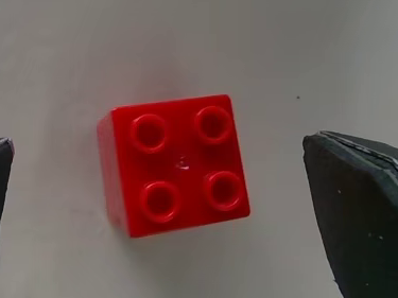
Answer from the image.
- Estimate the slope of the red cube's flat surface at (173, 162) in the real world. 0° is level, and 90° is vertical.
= 6°
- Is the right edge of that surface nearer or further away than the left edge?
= further away
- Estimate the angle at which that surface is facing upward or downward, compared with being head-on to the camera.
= up by 2°
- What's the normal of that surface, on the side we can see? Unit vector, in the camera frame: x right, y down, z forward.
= x=0.29, y=-0.06, z=-0.96
